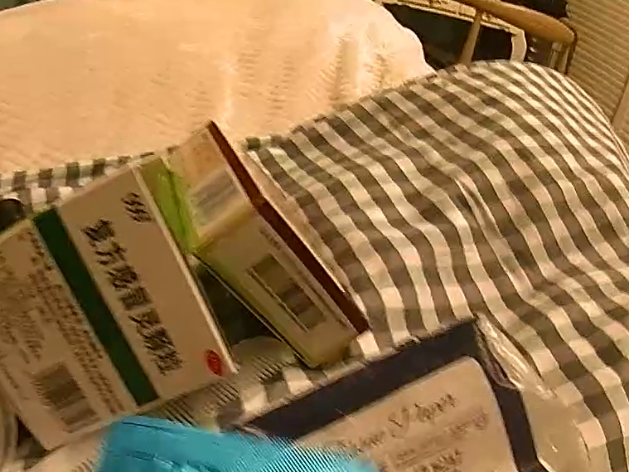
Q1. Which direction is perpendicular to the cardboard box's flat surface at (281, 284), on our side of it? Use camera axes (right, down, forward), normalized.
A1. [0.32, 0.43, -0.85]

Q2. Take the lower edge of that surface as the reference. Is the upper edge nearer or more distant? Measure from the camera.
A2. nearer

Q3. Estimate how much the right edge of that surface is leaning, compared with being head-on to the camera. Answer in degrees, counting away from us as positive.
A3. 18

